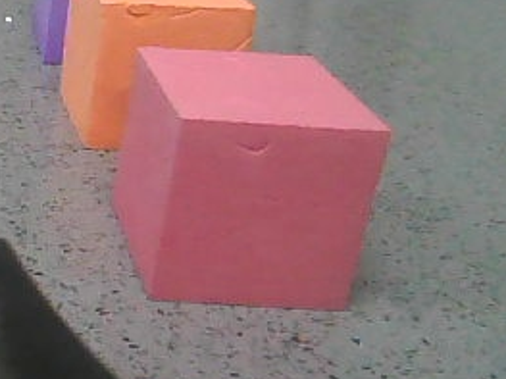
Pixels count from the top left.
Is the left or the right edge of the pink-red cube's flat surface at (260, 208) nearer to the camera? left
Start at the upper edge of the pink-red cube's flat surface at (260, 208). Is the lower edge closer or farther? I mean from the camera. farther
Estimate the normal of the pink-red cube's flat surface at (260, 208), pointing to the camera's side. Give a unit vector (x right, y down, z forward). [0.27, 0.46, -0.84]
